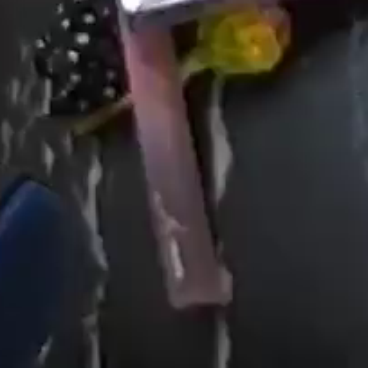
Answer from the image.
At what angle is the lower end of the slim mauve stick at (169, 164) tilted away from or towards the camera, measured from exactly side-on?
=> Towards by 11°.
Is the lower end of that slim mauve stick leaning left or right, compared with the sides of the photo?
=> Right.
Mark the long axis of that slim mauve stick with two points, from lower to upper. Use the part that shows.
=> (203, 312) and (141, 14)
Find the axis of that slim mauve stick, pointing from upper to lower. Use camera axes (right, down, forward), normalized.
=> (0.19, 0.97, -0.16)
